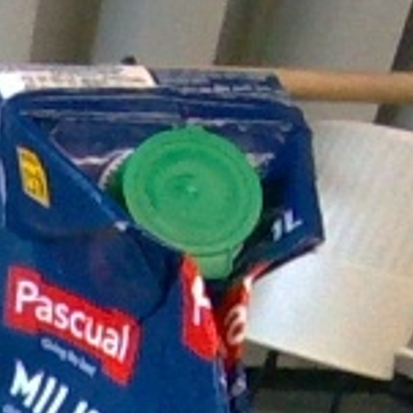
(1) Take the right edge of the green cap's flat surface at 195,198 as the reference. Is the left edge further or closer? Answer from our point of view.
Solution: Closer
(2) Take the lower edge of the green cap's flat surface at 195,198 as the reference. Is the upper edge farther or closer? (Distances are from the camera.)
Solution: Farther
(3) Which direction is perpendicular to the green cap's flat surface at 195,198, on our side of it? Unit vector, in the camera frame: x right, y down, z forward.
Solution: x=0.36, y=-0.67, z=-0.65
